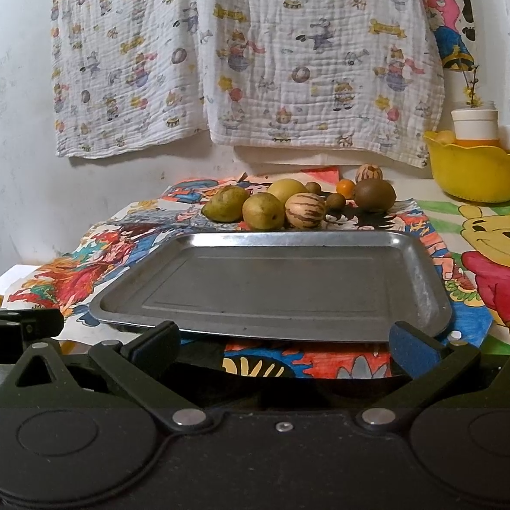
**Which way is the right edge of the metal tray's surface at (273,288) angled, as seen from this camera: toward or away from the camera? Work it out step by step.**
Normal (right, down, forward): (-0.13, -0.90, -0.43)
Result: Toward.

